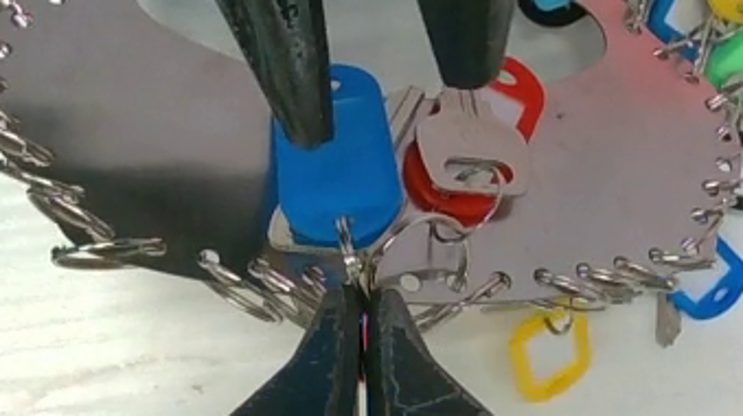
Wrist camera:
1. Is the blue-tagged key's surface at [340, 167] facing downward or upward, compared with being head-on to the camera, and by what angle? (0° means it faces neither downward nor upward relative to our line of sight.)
Up by 33 degrees
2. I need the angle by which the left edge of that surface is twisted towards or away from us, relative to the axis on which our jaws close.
Towards by 3 degrees
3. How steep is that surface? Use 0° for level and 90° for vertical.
34 degrees
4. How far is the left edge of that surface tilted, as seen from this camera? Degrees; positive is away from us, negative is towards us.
-1
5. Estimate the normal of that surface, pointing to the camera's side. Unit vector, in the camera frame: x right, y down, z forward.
[0.05, -0.50, -0.86]
